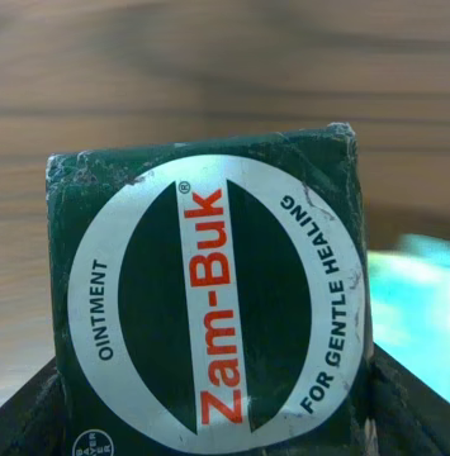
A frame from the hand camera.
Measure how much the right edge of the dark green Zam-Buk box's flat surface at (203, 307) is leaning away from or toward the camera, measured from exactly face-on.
4° toward the camera
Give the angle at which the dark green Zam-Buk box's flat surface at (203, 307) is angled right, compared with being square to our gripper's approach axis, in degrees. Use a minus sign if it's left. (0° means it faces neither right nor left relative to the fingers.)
-4
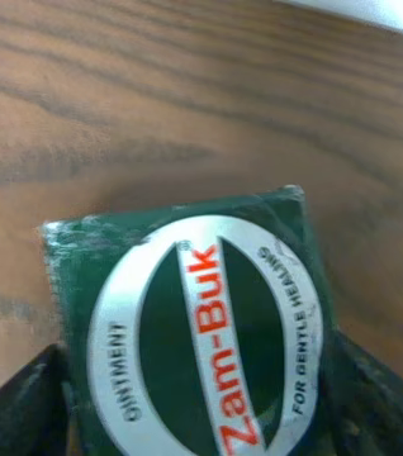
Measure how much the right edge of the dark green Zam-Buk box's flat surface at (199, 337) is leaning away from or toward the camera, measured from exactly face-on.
11° away from the camera
